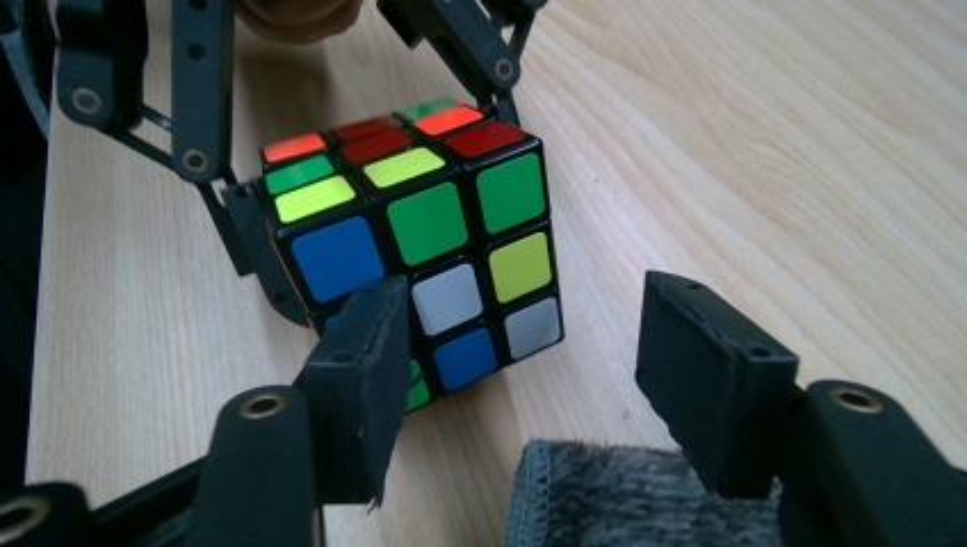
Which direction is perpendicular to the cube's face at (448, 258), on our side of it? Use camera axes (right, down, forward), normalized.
[0.40, 0.42, -0.82]
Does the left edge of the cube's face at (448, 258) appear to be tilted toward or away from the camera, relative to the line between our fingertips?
Toward the camera
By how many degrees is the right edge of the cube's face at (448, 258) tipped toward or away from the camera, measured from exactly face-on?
Away from the camera by 22 deg
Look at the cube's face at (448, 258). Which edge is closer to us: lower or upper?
The upper edge
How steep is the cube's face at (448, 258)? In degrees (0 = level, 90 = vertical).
60 deg
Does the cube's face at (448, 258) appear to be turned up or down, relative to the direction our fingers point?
Down
